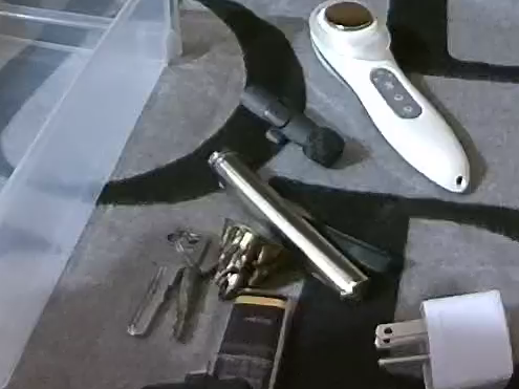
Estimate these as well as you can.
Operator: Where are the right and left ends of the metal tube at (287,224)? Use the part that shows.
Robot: (364,293) and (213,152)
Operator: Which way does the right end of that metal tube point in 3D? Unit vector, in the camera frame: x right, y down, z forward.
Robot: [0.58, 0.58, -0.57]
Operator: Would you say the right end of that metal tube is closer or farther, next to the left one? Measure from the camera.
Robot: Closer.
